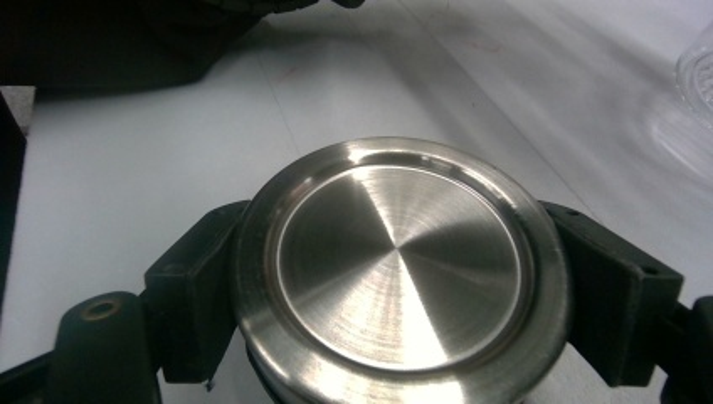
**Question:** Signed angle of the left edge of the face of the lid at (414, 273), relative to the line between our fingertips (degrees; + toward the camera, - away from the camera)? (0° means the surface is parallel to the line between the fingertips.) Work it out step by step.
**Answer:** Normal (right, down, forward): [-0.01, -0.53, -0.85]
Line between the fingertips: [1.00, 0.01, 0.01]
Result: -1

